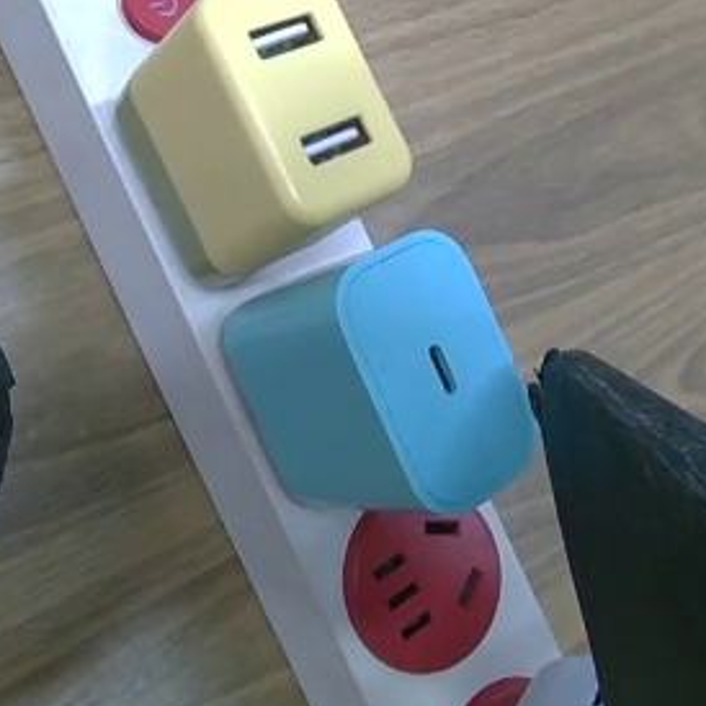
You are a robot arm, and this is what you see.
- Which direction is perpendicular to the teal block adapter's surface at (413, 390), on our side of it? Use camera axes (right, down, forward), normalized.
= (0.48, -0.10, -0.87)
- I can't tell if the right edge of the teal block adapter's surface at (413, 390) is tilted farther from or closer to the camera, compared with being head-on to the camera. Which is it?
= Farther
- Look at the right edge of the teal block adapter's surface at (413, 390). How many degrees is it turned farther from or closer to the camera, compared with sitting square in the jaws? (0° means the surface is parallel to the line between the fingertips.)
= Farther by 27 degrees
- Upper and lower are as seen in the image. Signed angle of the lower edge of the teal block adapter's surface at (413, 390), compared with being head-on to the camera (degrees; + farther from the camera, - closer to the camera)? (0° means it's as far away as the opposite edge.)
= -5
